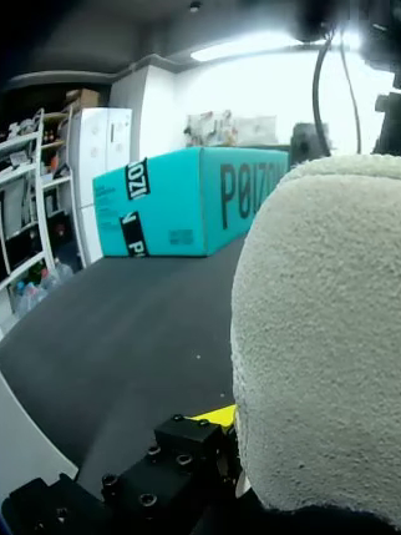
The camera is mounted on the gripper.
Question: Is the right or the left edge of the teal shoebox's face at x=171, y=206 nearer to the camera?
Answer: the right edge

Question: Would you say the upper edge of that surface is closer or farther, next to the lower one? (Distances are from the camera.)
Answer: closer

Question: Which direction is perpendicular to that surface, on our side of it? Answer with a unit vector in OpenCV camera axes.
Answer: [-0.51, 0.39, -0.76]

